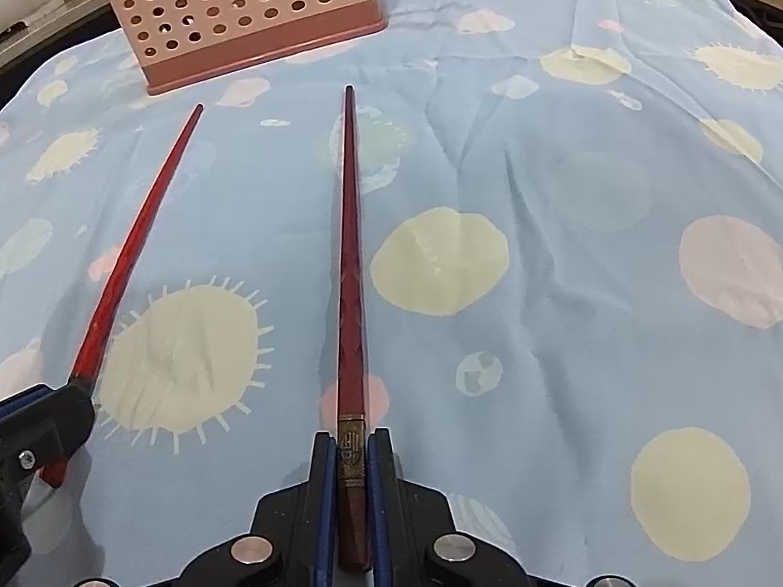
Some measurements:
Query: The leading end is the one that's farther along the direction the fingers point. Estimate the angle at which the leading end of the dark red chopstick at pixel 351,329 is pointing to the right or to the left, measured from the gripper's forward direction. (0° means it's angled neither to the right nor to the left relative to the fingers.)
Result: to the left by 1 degree
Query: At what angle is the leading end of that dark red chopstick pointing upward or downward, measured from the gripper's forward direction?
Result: upward by 35 degrees
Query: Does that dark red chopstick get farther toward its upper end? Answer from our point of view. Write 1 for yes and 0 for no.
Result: 1
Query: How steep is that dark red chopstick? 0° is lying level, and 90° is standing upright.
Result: 2 degrees
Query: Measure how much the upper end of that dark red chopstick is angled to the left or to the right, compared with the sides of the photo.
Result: to the left by 1 degree
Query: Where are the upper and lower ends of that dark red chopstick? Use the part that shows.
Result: 349,86 and 354,572
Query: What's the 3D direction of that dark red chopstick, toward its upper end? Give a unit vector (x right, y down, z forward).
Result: [-0.06, -0.72, 0.69]
